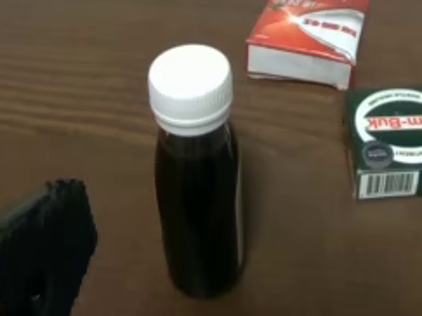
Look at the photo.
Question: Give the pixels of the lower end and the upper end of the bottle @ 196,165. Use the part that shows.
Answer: 205,298 and 188,45

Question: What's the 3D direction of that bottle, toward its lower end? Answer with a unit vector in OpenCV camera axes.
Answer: x=0.06, y=0.77, z=0.64

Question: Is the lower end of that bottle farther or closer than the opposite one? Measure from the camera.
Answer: Farther

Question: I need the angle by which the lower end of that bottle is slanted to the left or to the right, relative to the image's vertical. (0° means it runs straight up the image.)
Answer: Right by 4 deg

